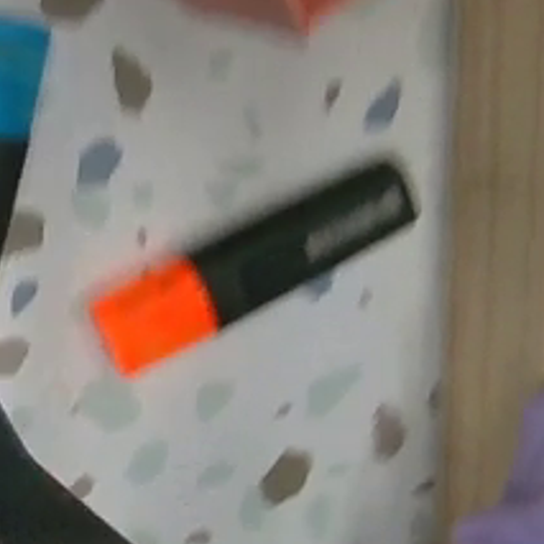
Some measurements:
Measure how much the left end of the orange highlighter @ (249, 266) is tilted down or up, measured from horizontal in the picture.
Down by 28°.
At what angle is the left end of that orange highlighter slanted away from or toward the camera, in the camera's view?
Toward the camera by 18°.
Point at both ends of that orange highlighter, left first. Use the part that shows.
(103, 345) and (407, 181)
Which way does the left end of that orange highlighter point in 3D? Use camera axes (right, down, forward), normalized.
x=-0.83, y=0.47, z=-0.31
